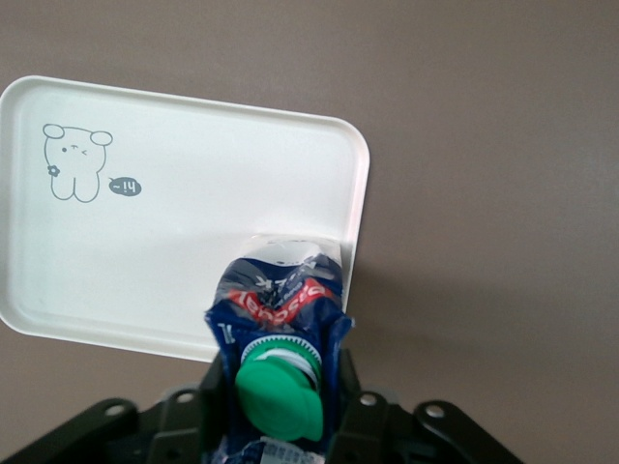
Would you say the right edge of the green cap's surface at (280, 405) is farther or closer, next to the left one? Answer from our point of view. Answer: Closer
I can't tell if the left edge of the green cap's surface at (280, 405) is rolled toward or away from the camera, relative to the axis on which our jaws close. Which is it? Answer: Away from the camera
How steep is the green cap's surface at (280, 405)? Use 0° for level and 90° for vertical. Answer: 13°
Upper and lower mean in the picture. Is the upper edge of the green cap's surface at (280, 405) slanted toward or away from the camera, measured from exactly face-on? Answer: Toward the camera
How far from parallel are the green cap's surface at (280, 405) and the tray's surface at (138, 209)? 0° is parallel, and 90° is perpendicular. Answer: 13°
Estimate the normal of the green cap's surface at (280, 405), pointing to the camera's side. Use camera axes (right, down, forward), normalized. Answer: [-0.26, 0.11, -0.96]
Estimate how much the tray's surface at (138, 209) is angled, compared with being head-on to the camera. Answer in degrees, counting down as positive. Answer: 4
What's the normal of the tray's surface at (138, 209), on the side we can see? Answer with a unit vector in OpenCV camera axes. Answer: [-0.04, 0.12, -0.99]
